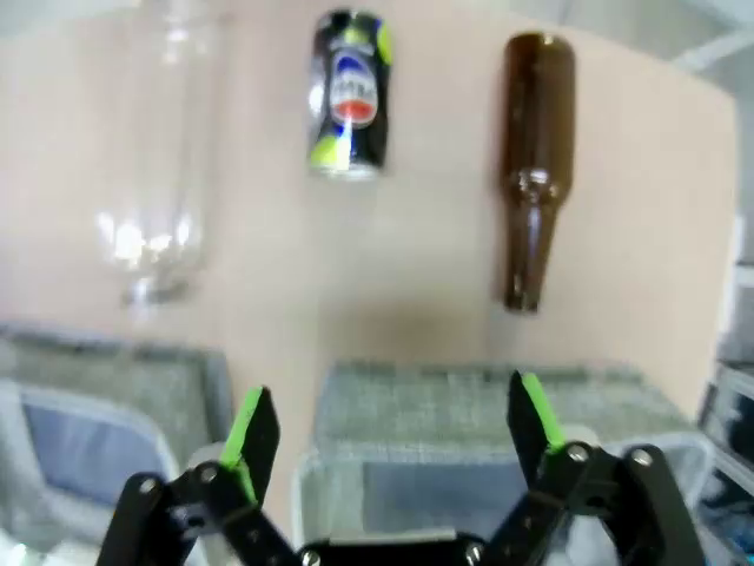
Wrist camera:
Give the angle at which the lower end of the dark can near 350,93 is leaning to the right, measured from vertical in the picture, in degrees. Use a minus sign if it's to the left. -3
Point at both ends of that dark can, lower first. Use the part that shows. 345,177 and 355,10
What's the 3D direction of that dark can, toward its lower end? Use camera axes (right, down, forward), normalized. (-0.04, 0.99, 0.10)
